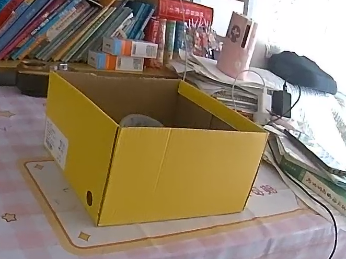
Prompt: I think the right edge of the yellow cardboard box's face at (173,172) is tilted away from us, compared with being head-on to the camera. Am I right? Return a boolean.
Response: True

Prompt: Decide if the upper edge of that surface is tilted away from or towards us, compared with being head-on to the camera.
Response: Towards.

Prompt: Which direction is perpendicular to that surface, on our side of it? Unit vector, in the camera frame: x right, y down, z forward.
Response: (0.54, 0.40, -0.74)

